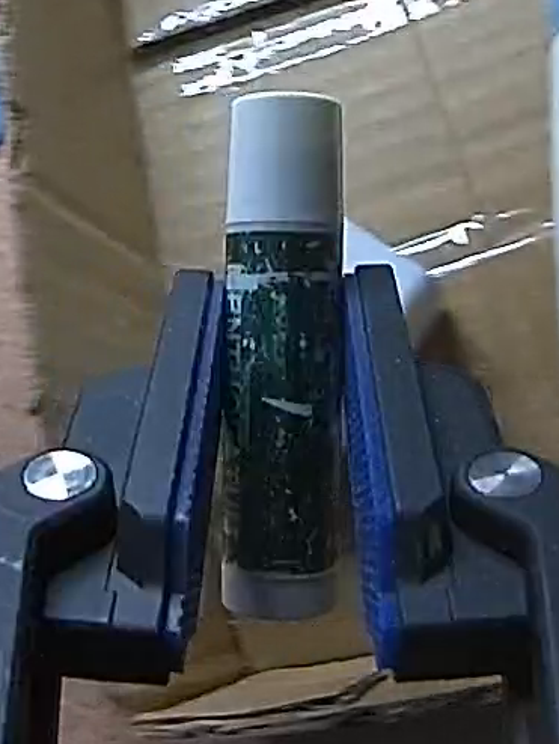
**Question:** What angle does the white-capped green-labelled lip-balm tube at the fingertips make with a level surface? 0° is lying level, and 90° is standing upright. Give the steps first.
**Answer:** Ends: lower (277, 619); upper (291, 94)
Axis, upper to lower (right, down, forward): x=-0.03, y=1.00, z=0.02
Up: x=-0.27, y=-0.19, z=-0.94
Result: 12°.

